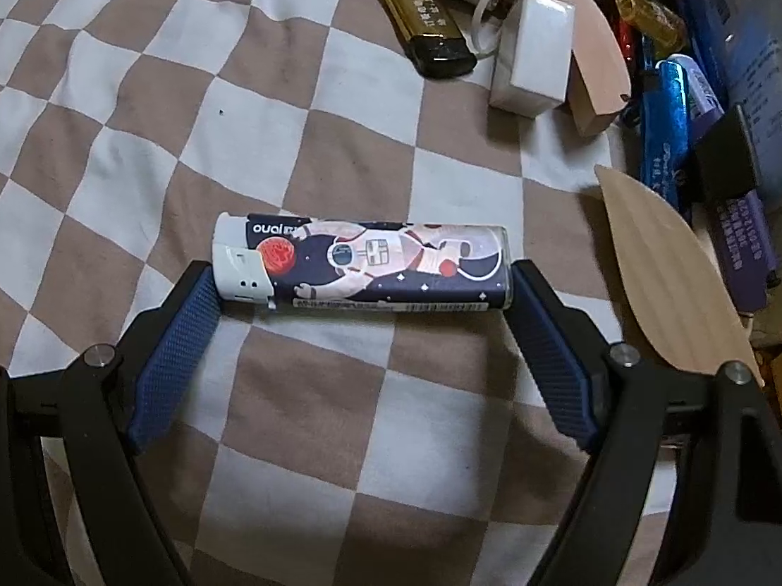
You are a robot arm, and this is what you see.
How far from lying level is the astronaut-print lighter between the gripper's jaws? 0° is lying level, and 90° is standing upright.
0 degrees
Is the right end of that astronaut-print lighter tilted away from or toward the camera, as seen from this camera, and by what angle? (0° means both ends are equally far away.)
2 degrees away
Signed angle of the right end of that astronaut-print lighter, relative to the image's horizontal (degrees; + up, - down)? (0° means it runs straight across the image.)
-3
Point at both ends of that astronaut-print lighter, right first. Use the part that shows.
x=513, y=270 and x=211, y=257
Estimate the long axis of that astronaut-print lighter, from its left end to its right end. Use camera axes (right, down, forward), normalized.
(1.00, 0.04, 0.09)
